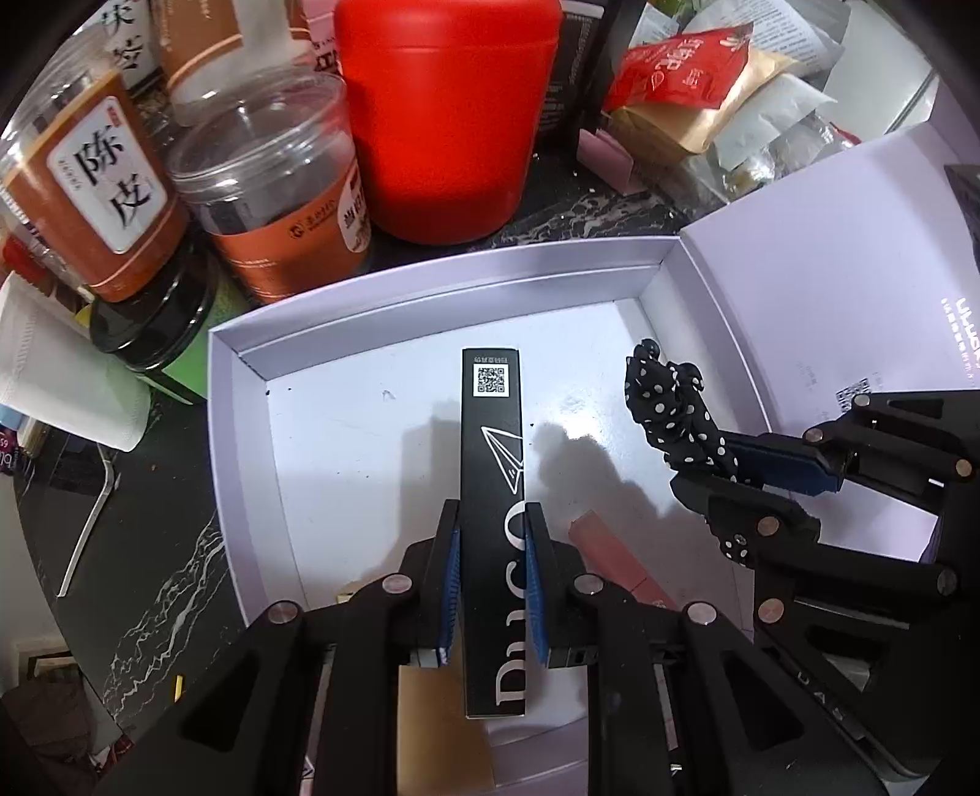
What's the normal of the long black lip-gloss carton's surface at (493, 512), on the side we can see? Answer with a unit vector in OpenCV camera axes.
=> x=0.06, y=-0.25, z=-0.97
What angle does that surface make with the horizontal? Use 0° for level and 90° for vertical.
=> 3 degrees
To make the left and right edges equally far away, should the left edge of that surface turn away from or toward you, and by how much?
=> turn it away from me by 4 degrees
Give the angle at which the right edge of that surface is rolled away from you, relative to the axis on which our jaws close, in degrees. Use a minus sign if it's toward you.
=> 2
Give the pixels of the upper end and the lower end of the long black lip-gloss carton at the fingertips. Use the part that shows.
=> (490, 347) and (493, 718)
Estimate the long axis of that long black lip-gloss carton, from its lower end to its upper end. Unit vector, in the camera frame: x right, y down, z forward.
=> x=-0.01, y=-0.97, z=0.26
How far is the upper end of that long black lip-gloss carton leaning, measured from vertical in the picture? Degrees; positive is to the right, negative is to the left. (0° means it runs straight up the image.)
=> 0
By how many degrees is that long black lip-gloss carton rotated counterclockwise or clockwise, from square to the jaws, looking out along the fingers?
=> counterclockwise by 1 degree
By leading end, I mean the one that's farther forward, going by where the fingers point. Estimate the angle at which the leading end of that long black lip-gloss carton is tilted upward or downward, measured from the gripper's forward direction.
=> upward by 62 degrees
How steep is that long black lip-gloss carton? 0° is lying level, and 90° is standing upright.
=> 2 degrees
